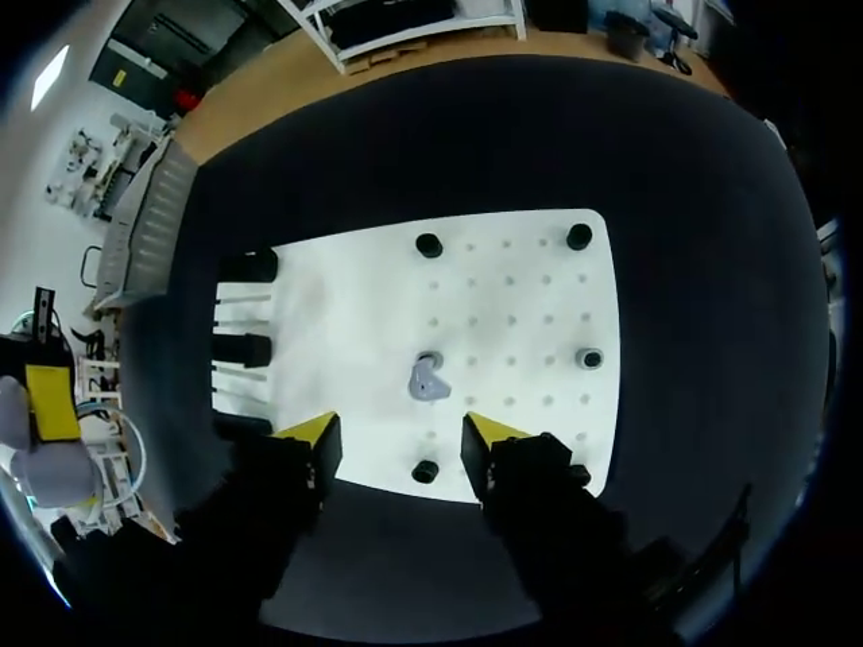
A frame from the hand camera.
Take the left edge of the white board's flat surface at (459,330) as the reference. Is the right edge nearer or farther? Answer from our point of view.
Nearer.
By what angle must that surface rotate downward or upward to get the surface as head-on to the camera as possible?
Turn it down by 4 degrees.
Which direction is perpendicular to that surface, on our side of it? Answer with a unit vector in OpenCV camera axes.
(-0.25, -0.10, -0.96)
